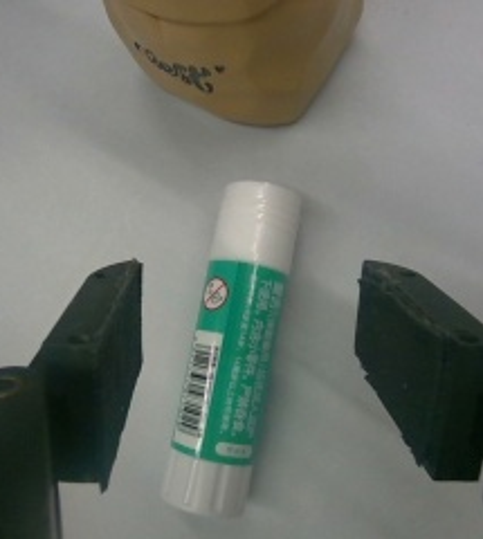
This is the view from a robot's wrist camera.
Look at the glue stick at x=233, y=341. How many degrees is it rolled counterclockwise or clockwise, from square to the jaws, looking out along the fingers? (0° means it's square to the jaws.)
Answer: CW by 14°
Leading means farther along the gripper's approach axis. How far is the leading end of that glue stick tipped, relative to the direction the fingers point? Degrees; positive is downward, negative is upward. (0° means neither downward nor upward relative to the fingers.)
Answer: -60
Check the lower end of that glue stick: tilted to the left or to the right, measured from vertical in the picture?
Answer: left
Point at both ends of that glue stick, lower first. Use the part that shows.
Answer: x=198, y=514 and x=265, y=182
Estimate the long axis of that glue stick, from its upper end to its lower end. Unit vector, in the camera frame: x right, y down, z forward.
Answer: [-0.19, 0.96, -0.22]
